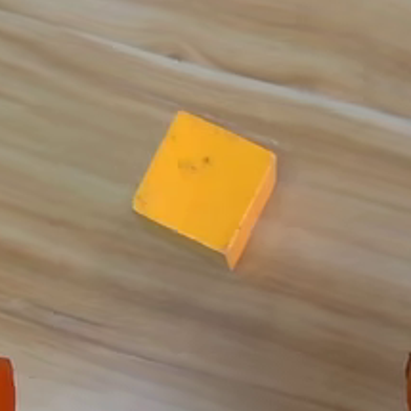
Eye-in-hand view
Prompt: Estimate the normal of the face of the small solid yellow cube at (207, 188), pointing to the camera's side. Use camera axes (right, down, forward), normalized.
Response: x=-0.07, y=-0.24, z=-0.97

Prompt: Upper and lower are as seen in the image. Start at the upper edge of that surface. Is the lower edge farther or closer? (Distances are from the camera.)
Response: Closer.

